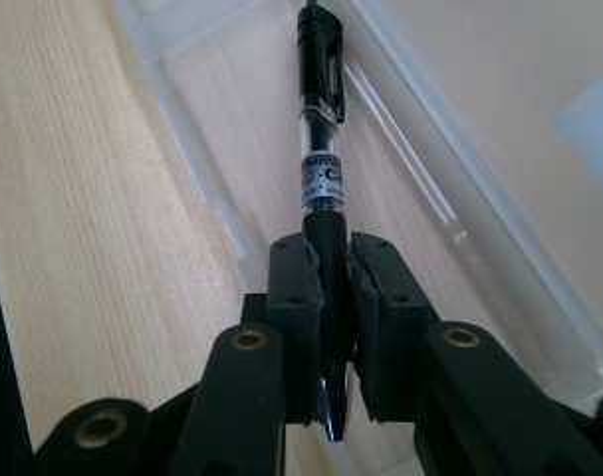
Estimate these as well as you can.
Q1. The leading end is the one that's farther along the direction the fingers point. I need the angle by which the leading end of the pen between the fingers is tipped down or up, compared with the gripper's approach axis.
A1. 54 degrees up

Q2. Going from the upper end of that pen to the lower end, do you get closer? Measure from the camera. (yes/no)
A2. Yes

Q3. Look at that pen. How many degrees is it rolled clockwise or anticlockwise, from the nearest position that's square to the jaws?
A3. 3 degrees anticlockwise

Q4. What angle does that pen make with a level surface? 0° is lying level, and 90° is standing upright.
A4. 5 degrees

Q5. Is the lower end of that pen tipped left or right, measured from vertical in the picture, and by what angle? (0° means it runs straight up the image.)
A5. 4 degrees right

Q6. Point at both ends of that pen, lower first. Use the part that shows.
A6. (342,439) and (313,0)

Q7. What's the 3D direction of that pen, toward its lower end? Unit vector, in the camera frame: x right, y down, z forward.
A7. x=0.04, y=0.95, z=-0.31

